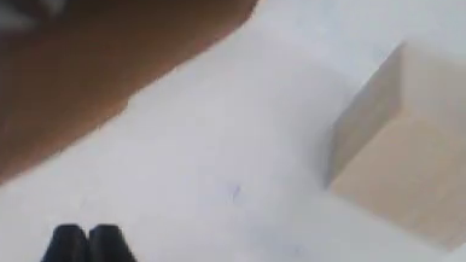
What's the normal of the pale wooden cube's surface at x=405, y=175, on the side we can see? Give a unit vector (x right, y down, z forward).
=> (-0.26, 0.60, -0.76)
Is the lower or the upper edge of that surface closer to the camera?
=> The upper edge.
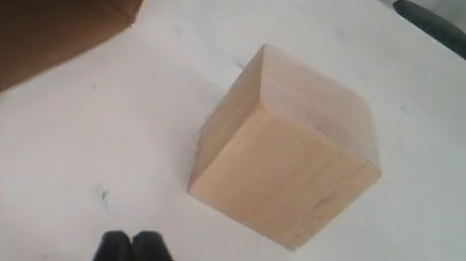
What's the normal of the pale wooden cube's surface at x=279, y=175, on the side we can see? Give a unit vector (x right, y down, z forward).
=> (-0.10, 0.55, -0.83)
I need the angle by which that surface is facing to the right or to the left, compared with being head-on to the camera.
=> 3 deg to the left.
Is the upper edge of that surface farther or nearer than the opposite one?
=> Nearer.
